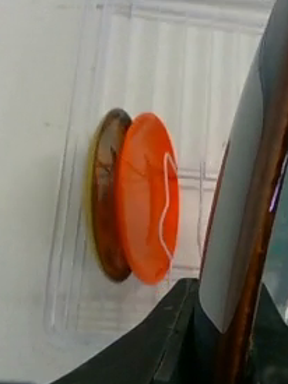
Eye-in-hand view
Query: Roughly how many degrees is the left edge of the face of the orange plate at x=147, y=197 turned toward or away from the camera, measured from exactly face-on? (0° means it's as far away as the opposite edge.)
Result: toward the camera by 67°
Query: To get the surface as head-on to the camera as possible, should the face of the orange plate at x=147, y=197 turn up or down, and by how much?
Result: turn it down by 4°
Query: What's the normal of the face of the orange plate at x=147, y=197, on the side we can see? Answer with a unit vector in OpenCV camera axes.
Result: x=0.92, y=-0.03, z=-0.40
